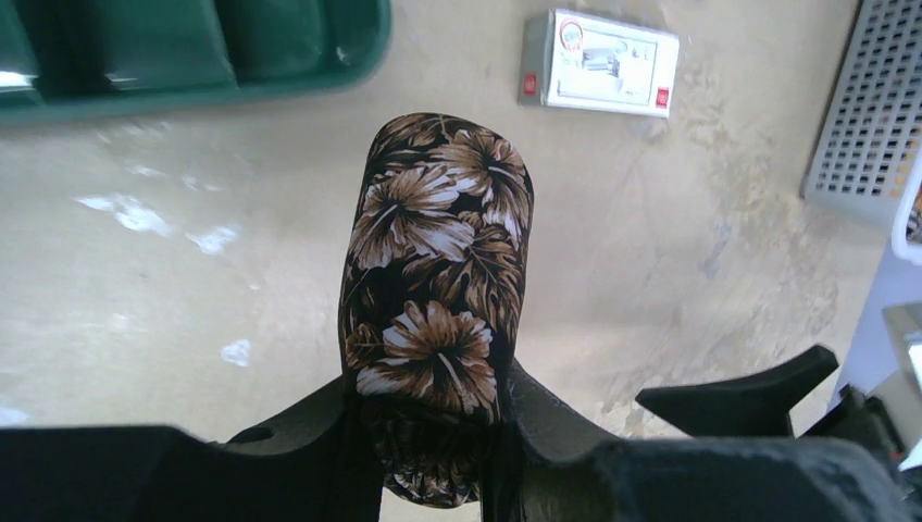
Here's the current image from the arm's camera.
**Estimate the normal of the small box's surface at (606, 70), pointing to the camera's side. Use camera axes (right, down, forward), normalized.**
(0.42, 0.24, -0.87)

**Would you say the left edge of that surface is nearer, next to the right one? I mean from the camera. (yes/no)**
Yes

